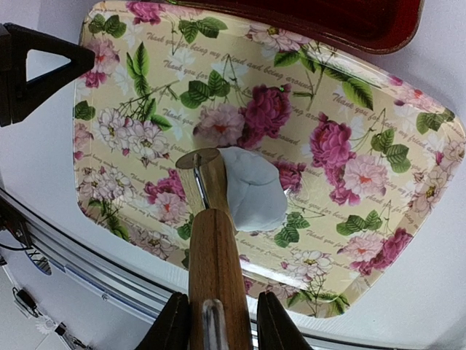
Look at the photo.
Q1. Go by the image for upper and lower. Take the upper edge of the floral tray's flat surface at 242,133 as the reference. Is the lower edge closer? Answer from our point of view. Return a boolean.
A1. False

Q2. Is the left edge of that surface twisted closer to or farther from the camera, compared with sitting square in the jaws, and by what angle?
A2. Farther from the camera by 15°

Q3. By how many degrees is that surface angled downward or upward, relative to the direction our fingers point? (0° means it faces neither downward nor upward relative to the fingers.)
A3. Downward by 1°

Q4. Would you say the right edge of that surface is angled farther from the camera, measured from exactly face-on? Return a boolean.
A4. False

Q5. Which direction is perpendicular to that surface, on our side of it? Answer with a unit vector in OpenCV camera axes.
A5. (-0.23, 0.44, -0.86)

